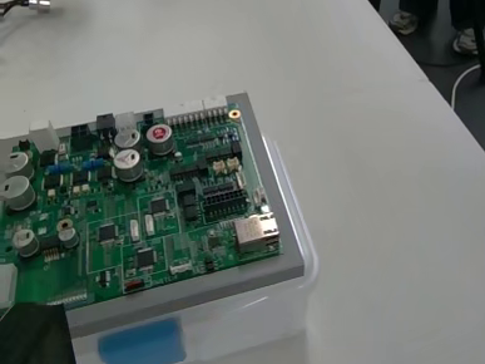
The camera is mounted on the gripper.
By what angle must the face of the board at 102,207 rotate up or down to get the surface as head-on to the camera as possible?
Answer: Turn it 35° down
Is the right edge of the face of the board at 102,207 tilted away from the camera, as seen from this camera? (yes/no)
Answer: No
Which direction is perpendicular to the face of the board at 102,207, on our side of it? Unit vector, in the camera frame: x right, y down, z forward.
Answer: (-0.07, -0.59, -0.81)
